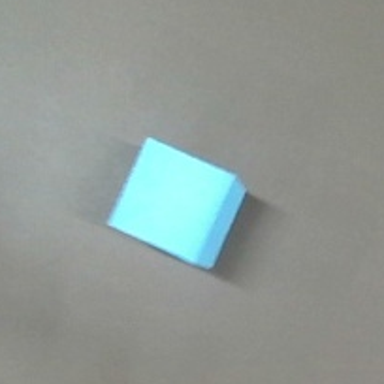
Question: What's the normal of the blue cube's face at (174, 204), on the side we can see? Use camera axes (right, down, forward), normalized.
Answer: x=-0.17, y=-0.13, z=-0.98

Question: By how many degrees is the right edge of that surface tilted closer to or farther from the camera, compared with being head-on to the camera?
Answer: 11° closer

